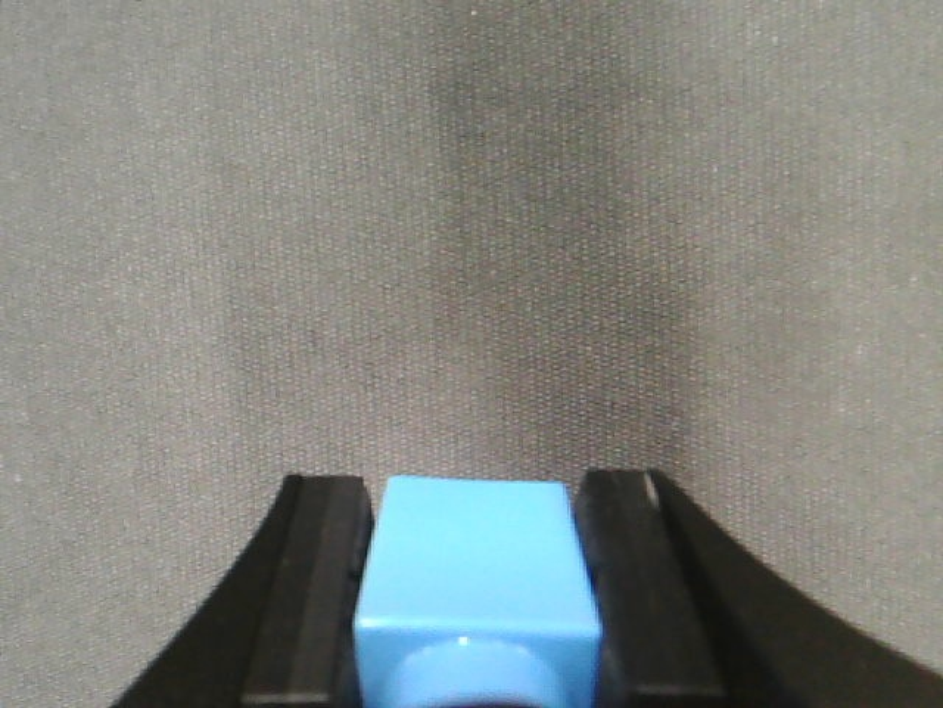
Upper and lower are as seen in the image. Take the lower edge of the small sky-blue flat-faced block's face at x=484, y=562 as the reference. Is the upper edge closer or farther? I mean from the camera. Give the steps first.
Normal (right, down, forward): x=0.05, y=-0.95, z=-0.32
Result: Farther.
